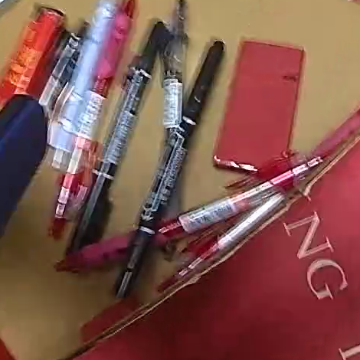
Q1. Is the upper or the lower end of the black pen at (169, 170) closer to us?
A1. lower

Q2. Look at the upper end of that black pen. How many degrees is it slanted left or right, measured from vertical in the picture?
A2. 21° right

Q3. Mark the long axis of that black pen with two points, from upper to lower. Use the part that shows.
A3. (219, 41) and (119, 298)

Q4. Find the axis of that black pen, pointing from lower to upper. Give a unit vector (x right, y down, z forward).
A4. x=0.34, y=-0.92, z=0.18

